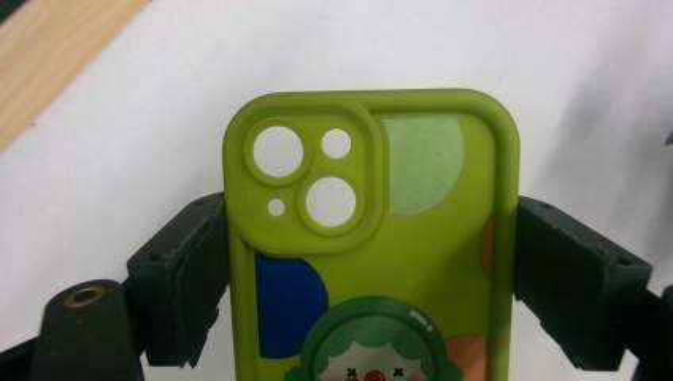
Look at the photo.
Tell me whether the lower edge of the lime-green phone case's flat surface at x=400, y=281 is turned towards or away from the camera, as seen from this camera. away
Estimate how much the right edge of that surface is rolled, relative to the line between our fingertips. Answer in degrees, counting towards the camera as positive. -1
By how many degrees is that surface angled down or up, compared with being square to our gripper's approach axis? up by 11 degrees
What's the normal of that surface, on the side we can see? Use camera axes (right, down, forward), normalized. x=0.01, y=0.11, z=-0.99
